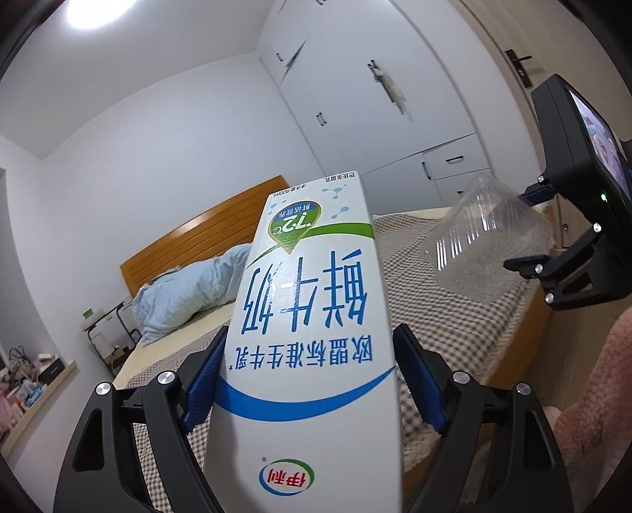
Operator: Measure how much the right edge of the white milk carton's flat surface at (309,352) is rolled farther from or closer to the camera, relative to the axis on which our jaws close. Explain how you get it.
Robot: Normal (right, down, forward): [-0.29, -0.67, -0.69]
Line between the fingertips: [1.00, 0.01, 0.03]
Result: closer to the camera by 18°
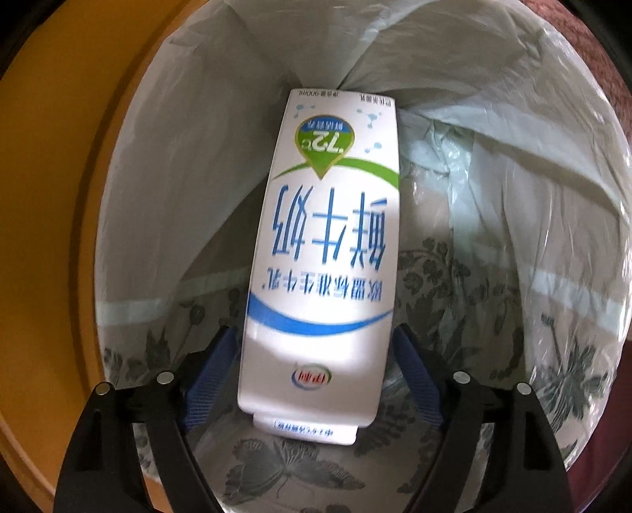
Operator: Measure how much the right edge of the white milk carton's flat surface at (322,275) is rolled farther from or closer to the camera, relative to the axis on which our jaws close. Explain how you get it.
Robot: Normal (right, down, forward): [-0.08, -0.15, -0.99]
Line between the fingertips: [1.00, 0.01, 0.03]
Result: closer to the camera by 6°
